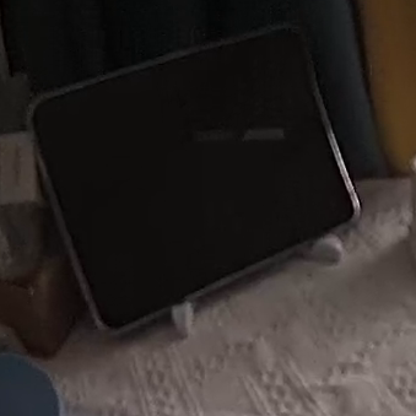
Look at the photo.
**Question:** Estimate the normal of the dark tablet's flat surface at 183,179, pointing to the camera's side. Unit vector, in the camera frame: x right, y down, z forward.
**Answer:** [0.30, -0.10, -0.95]

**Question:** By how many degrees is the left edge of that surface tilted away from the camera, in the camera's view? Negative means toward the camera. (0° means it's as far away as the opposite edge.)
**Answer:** -16

